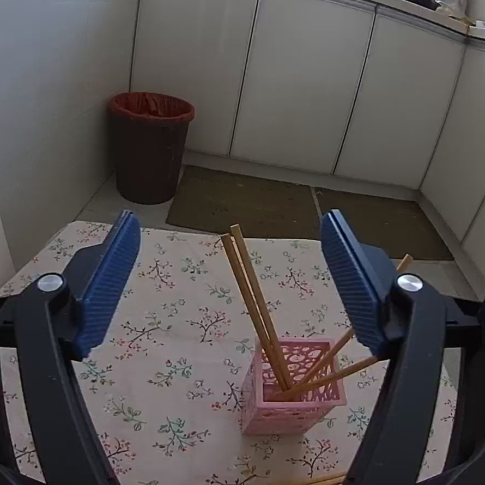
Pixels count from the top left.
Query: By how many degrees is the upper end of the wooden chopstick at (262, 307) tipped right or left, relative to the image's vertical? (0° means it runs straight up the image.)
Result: 20° left
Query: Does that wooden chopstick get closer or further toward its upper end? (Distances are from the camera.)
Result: closer
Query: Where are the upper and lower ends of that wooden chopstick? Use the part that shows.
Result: (234, 224) and (291, 387)
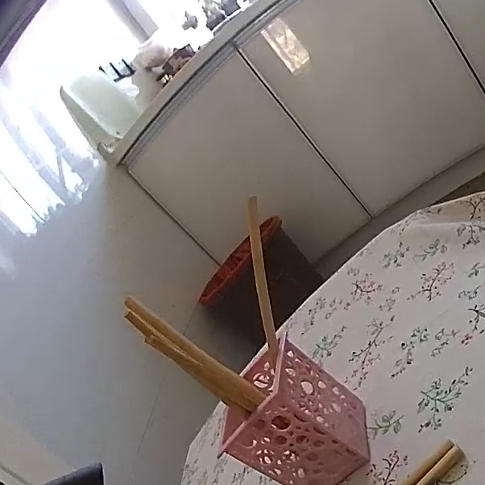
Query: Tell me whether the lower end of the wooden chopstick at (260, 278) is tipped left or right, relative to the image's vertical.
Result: right
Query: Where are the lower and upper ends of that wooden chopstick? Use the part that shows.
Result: (276, 361) and (251, 196)
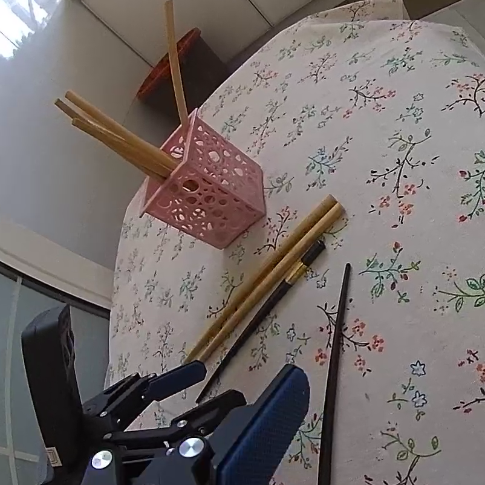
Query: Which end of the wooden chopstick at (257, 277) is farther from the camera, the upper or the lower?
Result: lower
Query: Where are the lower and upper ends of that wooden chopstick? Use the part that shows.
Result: (187, 361) and (333, 198)
